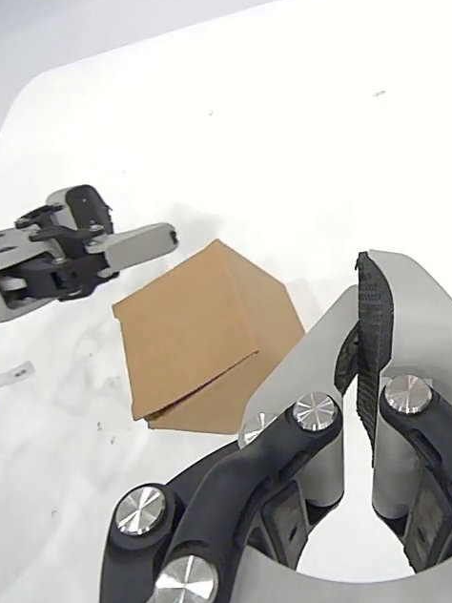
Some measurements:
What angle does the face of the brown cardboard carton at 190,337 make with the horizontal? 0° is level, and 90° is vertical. 2 deg
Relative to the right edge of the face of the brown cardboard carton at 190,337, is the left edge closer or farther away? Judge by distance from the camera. Farther away
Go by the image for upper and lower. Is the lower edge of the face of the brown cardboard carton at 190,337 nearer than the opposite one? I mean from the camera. Yes
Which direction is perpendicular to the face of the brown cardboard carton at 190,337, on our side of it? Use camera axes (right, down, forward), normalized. [-0.60, -0.30, -0.74]
